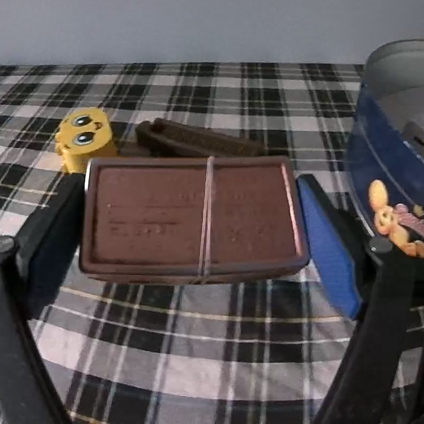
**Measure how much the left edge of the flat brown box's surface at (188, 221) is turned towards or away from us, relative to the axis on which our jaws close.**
1 degree towards us.

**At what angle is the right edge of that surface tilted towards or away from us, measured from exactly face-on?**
1 degree away from us.

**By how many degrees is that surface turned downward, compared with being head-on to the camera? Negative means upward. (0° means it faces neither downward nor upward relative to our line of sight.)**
-18

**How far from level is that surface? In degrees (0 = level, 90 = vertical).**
20 degrees.

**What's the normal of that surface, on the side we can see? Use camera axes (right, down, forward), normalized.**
x=0.08, y=-0.33, z=-0.94

